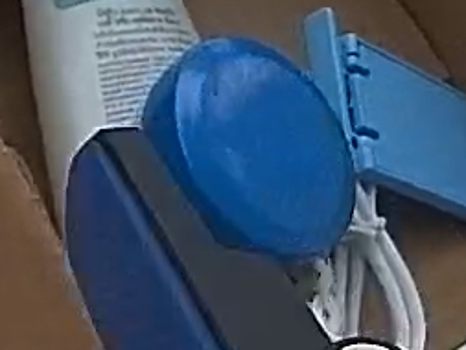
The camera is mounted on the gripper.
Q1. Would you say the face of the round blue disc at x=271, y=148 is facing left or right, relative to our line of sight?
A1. Right

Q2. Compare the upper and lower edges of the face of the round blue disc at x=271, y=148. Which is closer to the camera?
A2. Lower

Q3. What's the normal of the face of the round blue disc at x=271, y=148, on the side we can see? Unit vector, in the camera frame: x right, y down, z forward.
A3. [0.61, -0.37, -0.70]

